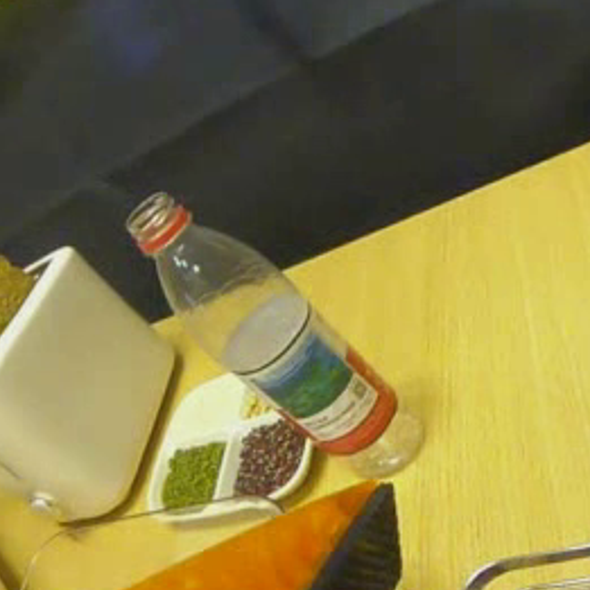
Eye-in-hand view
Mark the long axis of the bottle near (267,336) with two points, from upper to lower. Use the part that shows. (144,199) and (404,464)
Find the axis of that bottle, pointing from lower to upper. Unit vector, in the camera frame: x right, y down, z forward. (-0.59, -0.72, -0.35)
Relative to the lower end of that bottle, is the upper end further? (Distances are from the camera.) No
